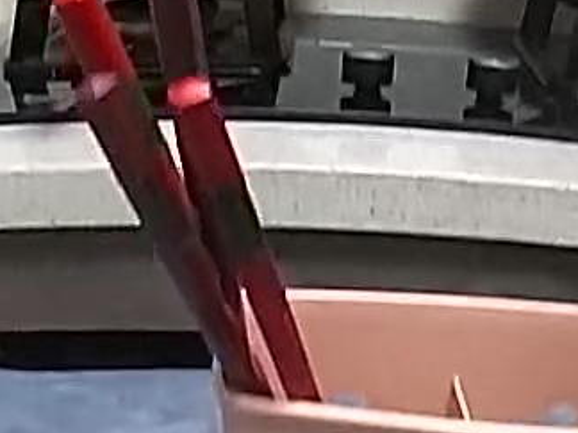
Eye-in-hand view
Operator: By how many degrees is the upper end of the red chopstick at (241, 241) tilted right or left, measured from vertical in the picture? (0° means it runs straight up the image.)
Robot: 22 degrees left
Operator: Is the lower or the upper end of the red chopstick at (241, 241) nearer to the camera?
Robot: the upper end
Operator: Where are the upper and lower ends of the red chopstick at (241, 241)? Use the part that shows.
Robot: (175, 80) and (306, 403)
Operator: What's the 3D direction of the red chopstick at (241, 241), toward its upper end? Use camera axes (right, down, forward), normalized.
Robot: [-0.25, -0.72, -0.65]
